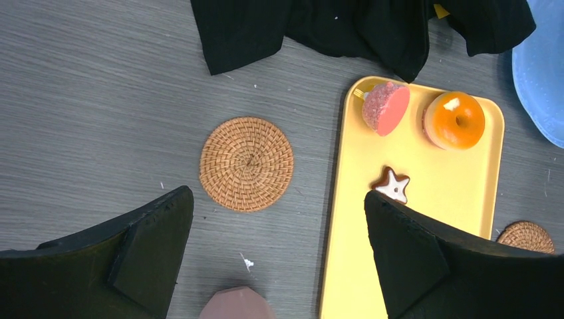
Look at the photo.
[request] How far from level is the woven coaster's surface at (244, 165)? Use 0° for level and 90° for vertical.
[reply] 0 deg.
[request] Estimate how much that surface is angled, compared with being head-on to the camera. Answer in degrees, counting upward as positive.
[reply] -3
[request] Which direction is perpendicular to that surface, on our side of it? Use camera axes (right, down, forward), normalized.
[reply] (0.23, 0.03, -0.97)
